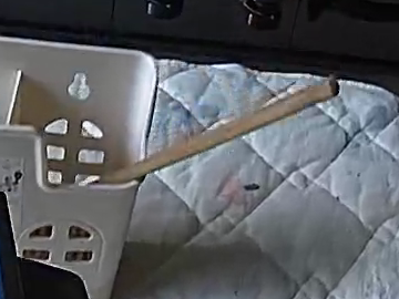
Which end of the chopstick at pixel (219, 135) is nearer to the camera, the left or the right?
Right.
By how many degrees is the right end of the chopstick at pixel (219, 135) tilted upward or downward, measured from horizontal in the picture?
23 degrees up.
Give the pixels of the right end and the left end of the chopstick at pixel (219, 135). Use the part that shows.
(337, 82) and (99, 184)
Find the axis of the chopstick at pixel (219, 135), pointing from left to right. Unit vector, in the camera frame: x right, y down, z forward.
x=0.68, y=-0.27, z=-0.68
